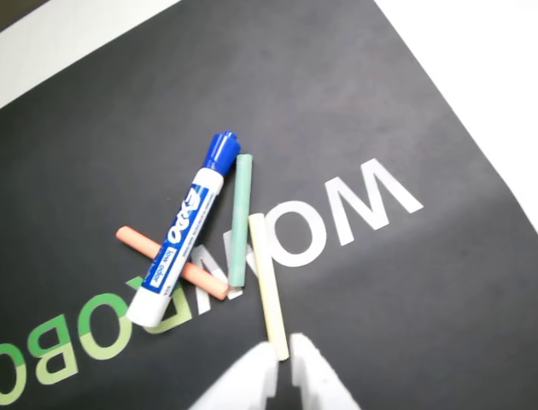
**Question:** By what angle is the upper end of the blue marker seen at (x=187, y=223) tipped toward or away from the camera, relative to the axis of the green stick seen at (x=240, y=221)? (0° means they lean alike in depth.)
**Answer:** Toward by 1 degree.

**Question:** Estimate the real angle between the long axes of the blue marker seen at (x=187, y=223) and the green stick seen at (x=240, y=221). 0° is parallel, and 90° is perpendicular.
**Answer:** 19 degrees.

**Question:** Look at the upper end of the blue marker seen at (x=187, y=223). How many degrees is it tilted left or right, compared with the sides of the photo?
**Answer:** Right by 26 degrees.

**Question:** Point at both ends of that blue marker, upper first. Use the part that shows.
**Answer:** (x=231, y=132) and (x=138, y=325)

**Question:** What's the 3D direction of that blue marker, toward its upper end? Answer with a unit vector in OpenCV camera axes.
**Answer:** x=0.38, y=-0.90, z=0.24

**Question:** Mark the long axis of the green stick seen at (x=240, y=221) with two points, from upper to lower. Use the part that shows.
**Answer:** (x=245, y=153) and (x=235, y=290)

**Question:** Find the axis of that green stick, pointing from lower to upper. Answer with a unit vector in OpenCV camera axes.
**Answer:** x=0.06, y=-0.98, z=0.17

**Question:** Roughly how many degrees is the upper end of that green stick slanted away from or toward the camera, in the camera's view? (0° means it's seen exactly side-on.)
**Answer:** Away by 7 degrees.

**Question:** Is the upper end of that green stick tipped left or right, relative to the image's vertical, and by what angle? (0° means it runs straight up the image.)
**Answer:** Right by 4 degrees.

